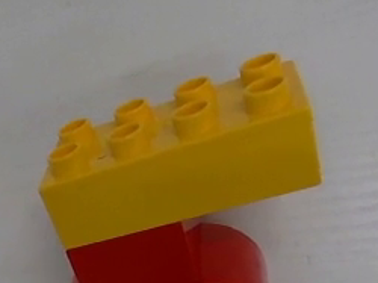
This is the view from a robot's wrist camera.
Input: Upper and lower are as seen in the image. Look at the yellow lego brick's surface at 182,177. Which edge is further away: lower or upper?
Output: The lower edge
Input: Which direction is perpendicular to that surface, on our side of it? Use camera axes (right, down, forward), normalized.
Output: [-0.01, 0.33, -0.95]
